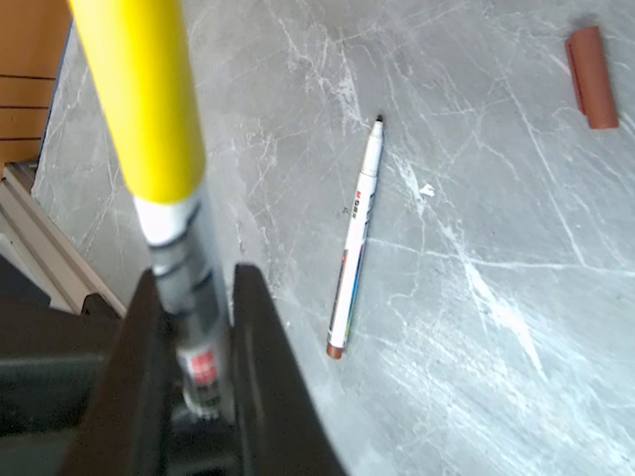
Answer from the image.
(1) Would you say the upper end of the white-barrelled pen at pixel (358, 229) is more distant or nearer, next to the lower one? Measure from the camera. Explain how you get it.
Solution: Ends: upper (380, 116); lower (333, 358)
Axis, lower to upper (right, down, forward): x=0.24, y=-0.92, z=-0.32
Result: Nearer.
